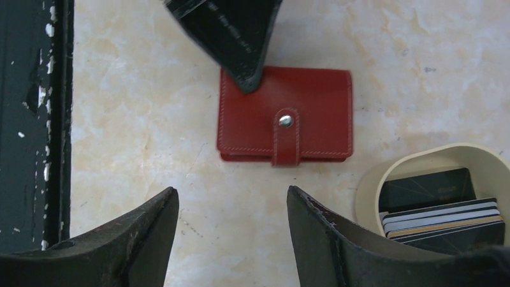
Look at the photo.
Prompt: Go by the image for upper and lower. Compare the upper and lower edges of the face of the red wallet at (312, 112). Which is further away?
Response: upper

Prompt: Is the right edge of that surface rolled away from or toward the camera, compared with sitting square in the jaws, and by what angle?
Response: 1° toward

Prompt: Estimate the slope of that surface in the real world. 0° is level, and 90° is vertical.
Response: 1°

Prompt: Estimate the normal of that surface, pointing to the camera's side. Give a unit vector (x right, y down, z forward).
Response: (0.05, -0.17, -0.98)

